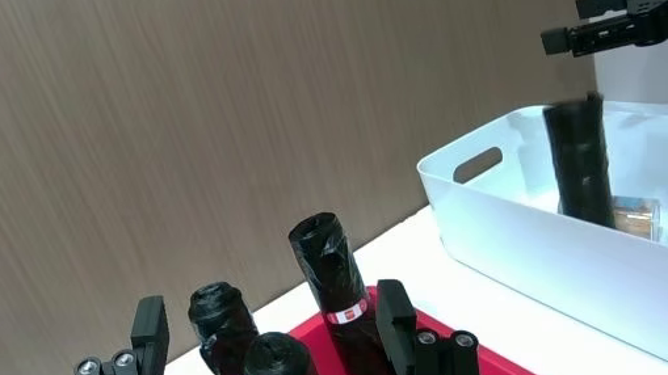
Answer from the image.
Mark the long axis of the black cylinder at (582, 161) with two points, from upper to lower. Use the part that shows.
(570, 97) and (593, 228)
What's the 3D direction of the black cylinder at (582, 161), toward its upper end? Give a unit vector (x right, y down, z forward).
x=-0.28, y=-0.88, z=-0.39
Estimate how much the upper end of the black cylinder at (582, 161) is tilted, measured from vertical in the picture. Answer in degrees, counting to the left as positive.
10
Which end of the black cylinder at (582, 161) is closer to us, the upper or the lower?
Upper
